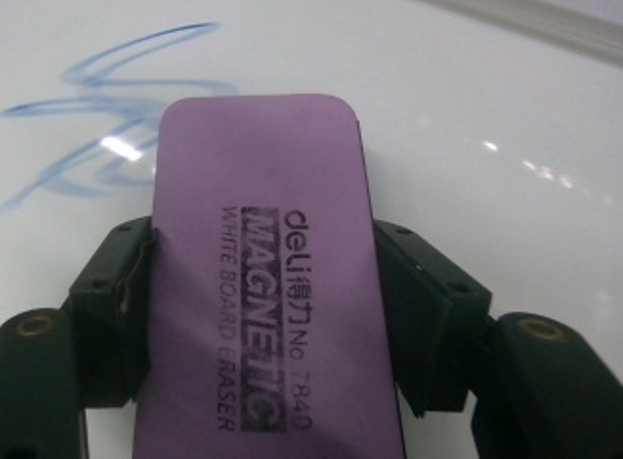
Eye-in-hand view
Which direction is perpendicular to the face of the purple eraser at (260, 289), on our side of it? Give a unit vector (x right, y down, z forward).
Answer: x=0.14, y=-0.36, z=-0.92
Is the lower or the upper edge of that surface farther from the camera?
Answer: Upper
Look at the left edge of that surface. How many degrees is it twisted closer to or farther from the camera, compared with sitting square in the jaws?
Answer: Farther by 4 deg
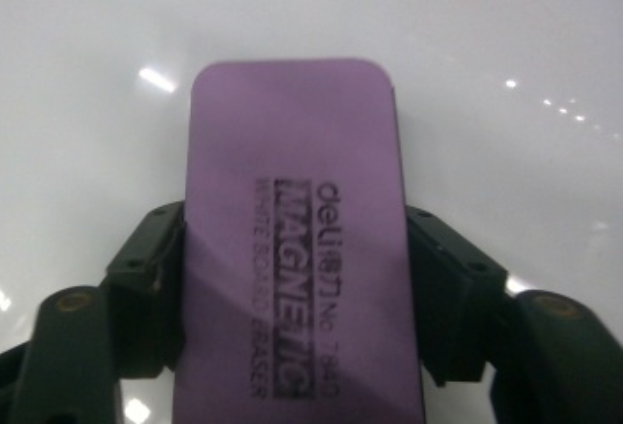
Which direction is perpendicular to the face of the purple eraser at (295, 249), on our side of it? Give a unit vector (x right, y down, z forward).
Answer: x=0.10, y=-0.22, z=-0.97
